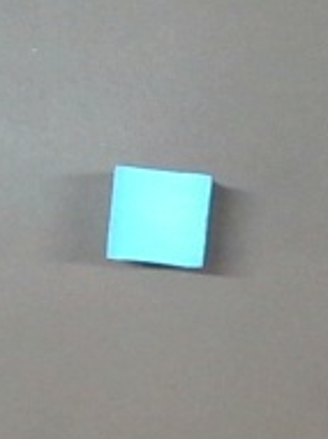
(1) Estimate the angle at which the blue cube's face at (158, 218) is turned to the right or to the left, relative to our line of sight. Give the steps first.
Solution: Normal (right, down, forward): [-0.05, -0.07, -1.00]
Result: left by 3°
